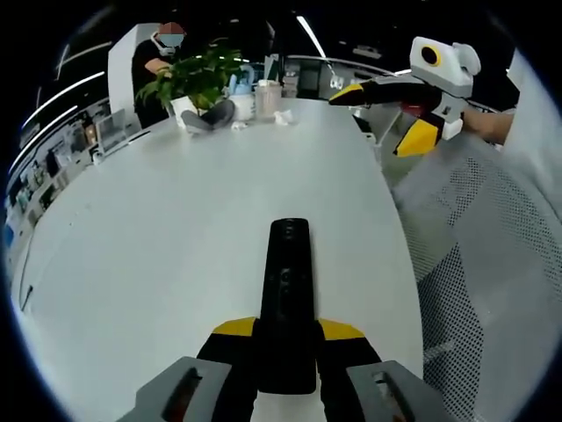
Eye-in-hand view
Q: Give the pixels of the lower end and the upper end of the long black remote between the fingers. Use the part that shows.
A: (287, 394) and (287, 218)
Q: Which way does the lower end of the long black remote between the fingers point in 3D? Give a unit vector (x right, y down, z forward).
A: (-0.03, 0.64, -0.77)
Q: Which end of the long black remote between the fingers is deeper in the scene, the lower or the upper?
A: upper
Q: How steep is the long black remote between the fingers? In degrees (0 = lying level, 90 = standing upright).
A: 1 degree
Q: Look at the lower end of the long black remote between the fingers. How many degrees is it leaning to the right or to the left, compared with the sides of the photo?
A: 0 degrees
